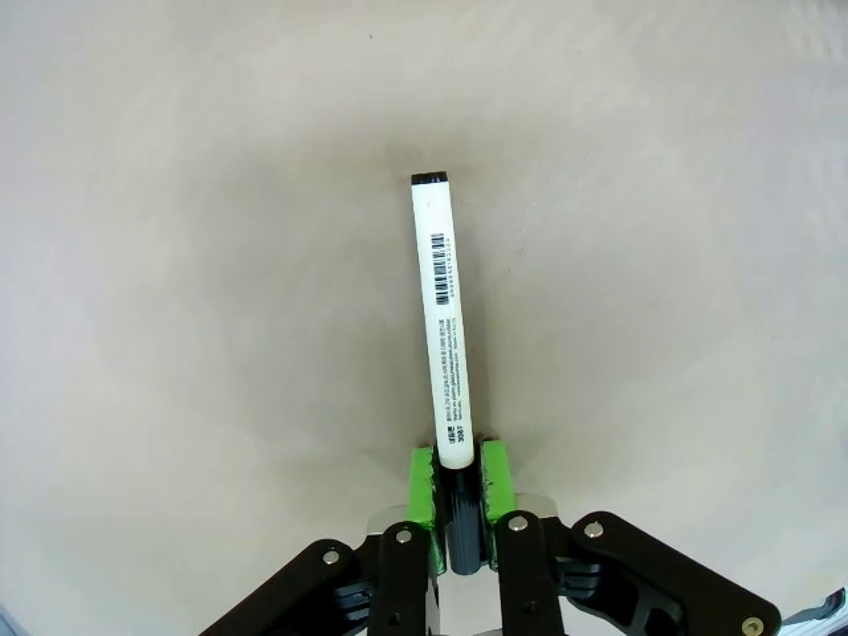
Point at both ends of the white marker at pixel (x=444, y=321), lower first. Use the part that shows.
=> (x=459, y=468) and (x=427, y=173)
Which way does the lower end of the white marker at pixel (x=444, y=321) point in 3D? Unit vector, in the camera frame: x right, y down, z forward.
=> x=0.11, y=0.99, z=0.10
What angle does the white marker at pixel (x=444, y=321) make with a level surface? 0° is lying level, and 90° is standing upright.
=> 11°
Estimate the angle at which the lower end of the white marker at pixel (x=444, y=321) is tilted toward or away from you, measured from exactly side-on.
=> 7° away
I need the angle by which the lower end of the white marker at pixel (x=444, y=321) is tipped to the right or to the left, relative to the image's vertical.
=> 6° right
